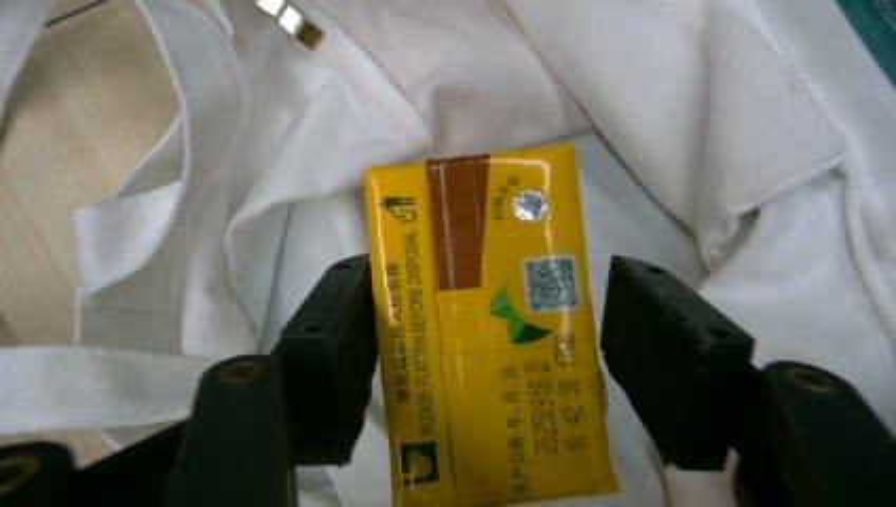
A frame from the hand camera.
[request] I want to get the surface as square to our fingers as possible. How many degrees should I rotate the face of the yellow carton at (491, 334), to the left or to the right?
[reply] turn it right by 2 deg
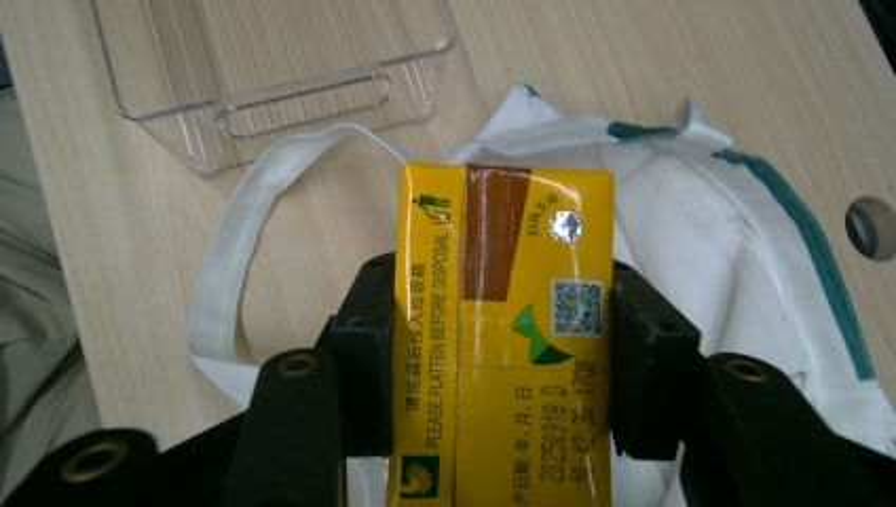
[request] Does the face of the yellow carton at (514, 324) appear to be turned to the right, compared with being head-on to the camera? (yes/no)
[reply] yes
